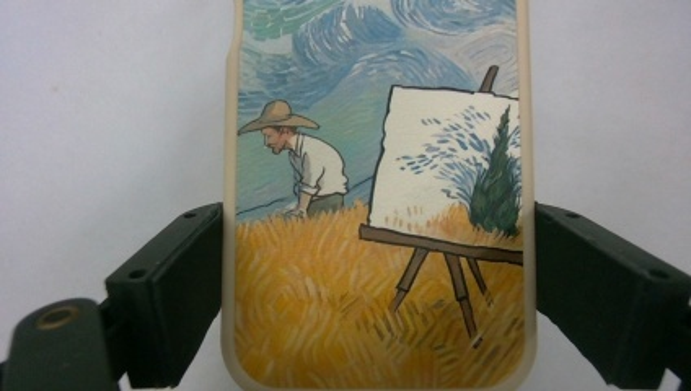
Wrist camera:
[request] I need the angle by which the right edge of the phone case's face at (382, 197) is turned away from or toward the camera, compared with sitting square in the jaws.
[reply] 1 degree toward the camera
